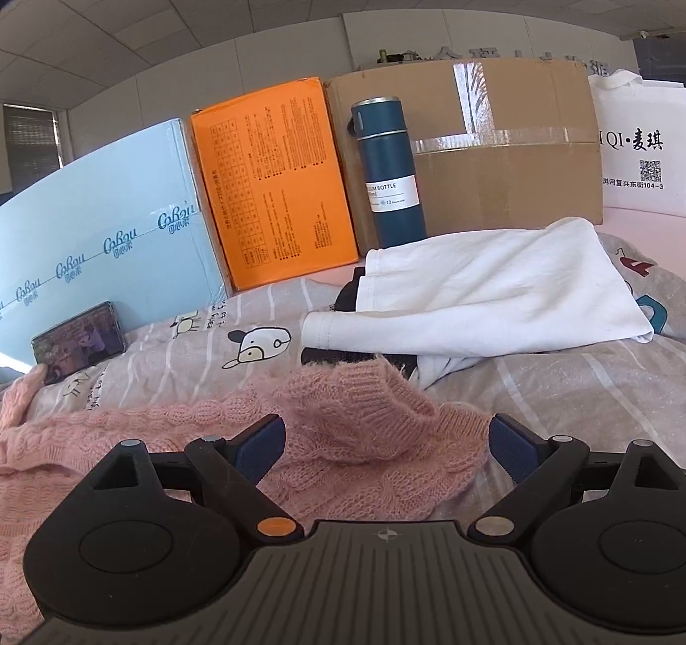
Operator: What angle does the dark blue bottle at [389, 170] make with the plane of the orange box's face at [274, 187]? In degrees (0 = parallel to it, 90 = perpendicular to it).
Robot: 1°
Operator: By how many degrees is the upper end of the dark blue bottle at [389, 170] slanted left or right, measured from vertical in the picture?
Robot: 11° left
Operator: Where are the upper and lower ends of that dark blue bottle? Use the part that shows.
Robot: [375, 97] and [402, 244]
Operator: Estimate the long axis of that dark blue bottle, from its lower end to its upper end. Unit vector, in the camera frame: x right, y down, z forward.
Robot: [-0.23, -0.88, -0.41]
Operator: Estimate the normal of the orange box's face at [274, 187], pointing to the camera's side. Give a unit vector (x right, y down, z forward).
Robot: [-0.02, 0.40, -0.91]
